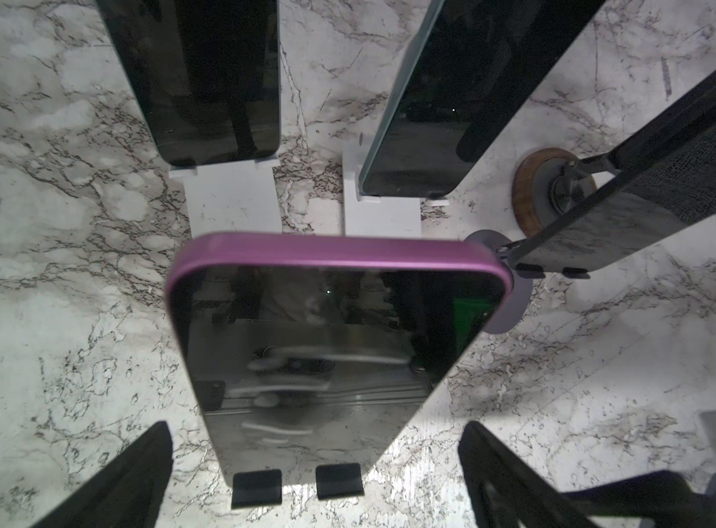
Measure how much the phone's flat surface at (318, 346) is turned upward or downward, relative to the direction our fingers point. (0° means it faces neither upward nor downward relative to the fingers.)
Downward by 18°
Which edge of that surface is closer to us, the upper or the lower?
The upper edge
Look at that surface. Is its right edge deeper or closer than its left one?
Deeper
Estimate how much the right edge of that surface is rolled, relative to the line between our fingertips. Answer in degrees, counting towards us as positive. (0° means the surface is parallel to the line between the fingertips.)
-5
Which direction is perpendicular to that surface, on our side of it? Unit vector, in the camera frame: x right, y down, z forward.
[0.20, 0.69, -0.70]
